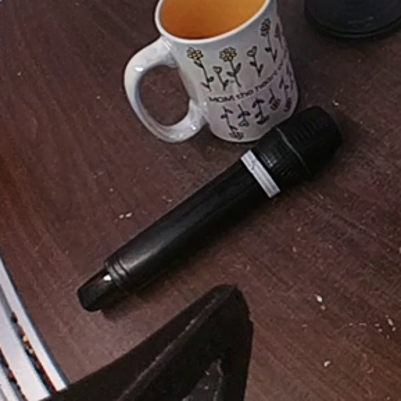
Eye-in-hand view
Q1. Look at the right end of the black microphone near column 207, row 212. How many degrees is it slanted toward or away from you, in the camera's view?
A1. toward by 8°

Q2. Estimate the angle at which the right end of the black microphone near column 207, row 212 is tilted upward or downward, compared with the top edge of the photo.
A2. up by 36°

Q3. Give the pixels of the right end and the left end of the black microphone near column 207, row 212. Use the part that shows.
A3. column 334, row 121 and column 81, row 305

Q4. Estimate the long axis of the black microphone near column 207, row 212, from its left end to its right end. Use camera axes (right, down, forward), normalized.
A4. (0.81, -0.58, -0.13)

